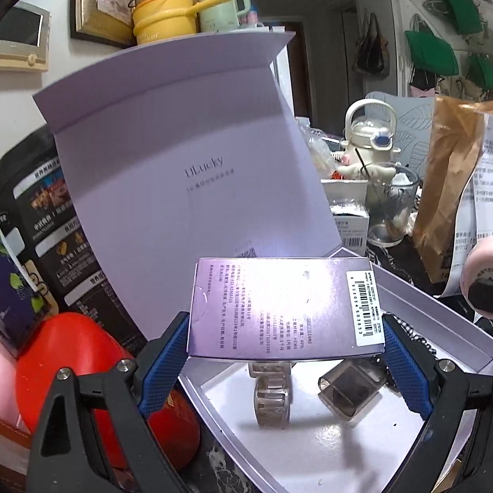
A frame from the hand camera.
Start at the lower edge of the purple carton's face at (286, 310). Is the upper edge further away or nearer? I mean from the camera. further away
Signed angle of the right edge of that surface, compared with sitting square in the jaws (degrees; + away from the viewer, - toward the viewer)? 0
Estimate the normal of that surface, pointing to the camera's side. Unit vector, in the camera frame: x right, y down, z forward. x=-0.12, y=-0.51, z=-0.85
